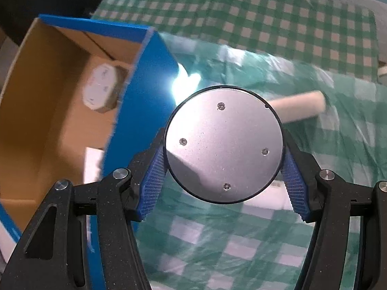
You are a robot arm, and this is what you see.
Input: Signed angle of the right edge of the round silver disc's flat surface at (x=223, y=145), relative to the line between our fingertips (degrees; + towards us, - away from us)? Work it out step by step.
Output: Normal (right, down, forward): x=-0.16, y=0.09, z=-0.98
Line between the fingertips: x=0.99, y=0.02, z=-0.14
Result: 1
